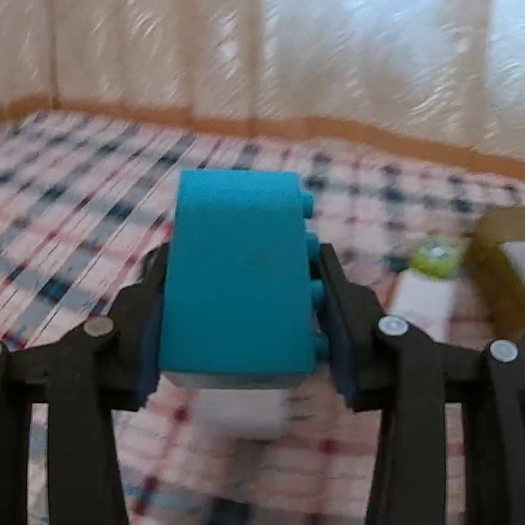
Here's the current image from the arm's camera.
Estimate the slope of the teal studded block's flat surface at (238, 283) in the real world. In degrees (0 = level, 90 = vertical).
20 degrees.
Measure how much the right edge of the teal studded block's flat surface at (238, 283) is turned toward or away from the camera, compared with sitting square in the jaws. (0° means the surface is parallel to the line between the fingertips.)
Toward by 1 degree.
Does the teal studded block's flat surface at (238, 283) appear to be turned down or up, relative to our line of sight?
Up.
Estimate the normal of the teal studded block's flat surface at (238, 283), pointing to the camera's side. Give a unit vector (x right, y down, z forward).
[0.03, -0.44, -0.90]
